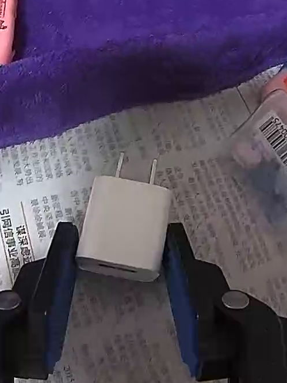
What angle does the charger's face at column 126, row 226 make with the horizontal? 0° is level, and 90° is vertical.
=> 6°
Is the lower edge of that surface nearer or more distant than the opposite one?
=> nearer
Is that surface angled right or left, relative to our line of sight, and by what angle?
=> right by 3°
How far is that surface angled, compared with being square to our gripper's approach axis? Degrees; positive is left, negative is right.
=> -1
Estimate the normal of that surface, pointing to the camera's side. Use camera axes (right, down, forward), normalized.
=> x=0.09, y=-0.32, z=-0.94
